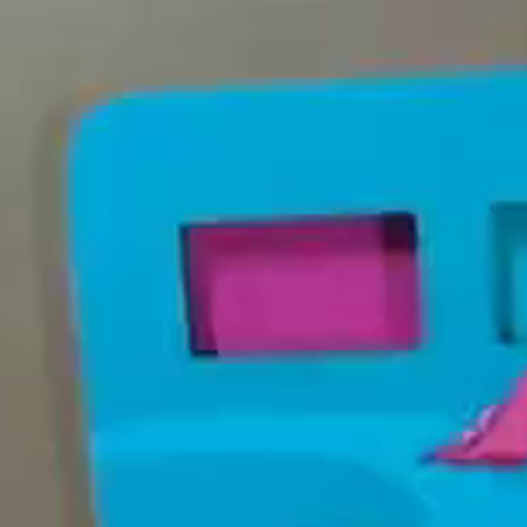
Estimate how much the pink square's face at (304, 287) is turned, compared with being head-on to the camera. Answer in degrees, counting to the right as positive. -6
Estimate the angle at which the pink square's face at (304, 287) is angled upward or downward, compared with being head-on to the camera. 0°
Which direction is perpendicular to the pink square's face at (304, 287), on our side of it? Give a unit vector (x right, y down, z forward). (-0.14, -0.02, -0.99)
